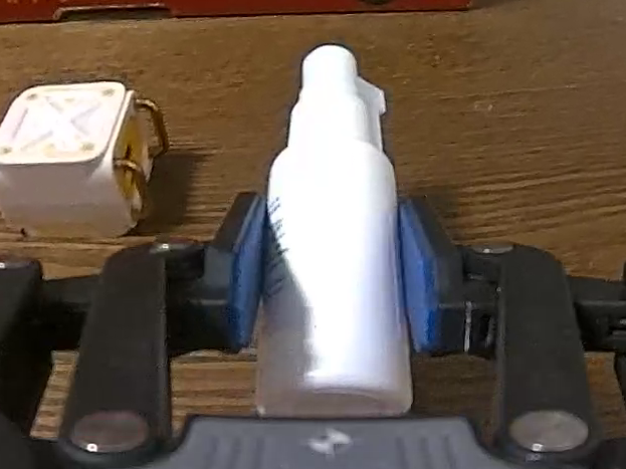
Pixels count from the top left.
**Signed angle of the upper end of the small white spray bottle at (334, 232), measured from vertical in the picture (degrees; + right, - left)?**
1

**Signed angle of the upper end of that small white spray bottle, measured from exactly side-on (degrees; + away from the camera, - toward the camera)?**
47

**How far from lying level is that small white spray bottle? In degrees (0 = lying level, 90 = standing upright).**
1 degree

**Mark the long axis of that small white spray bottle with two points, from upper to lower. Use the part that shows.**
(336, 45) and (331, 417)

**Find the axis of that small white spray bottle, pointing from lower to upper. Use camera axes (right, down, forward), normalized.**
(0.03, -0.73, 0.69)

